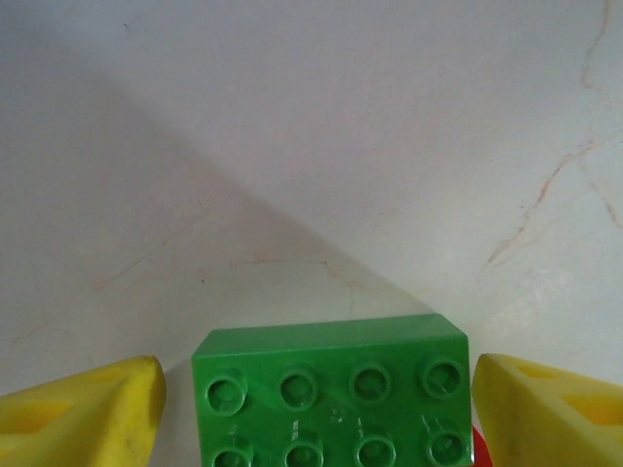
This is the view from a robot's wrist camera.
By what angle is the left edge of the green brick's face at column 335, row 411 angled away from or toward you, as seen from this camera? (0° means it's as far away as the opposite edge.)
4° toward.
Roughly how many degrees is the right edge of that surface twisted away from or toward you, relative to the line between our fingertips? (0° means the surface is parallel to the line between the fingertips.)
1° away.
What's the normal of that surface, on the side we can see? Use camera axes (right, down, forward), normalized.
[0.00, 0.03, -1.00]
